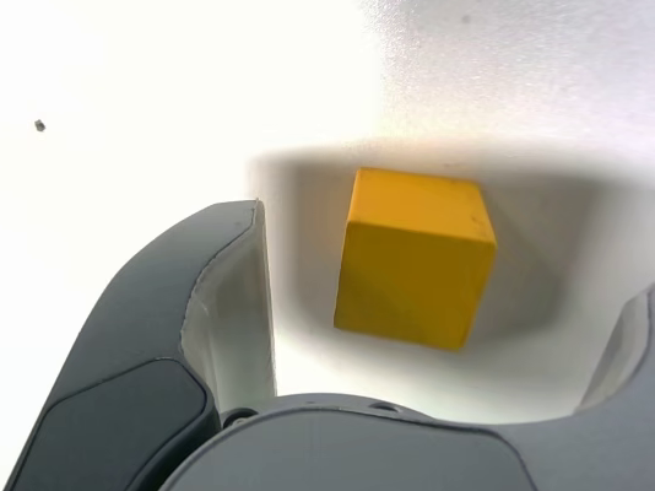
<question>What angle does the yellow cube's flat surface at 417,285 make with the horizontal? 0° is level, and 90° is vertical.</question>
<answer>3 degrees</answer>
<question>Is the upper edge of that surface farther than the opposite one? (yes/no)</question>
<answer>No</answer>
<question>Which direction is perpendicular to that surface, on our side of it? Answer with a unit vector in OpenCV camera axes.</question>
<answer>(-0.12, 0.47, -0.88)</answer>
